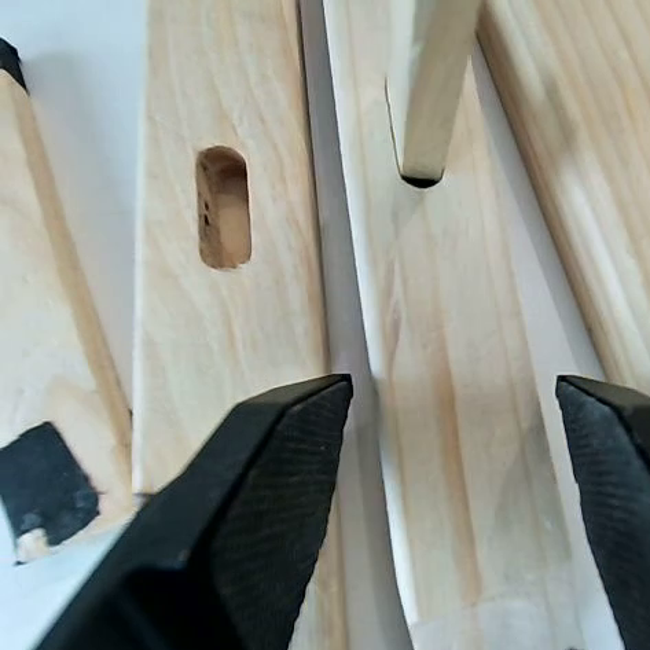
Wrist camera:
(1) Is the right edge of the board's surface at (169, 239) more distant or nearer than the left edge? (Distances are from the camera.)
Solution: Nearer
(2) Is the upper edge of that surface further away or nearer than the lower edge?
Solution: Further away
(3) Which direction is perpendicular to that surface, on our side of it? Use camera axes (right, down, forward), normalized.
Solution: x=-0.14, y=-0.29, z=-0.95
